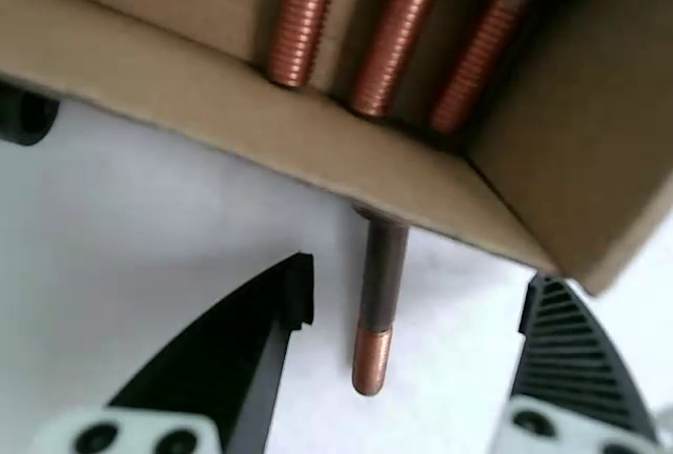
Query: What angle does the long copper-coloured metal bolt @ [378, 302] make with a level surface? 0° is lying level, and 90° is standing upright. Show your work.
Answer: Ends: upper [390, 216]; lower [365, 395]
Axis, lower to upper (right, down, forward): x=0.08, y=-0.88, z=-0.46
Up: x=-0.01, y=0.46, z=-0.89
Result: 0°
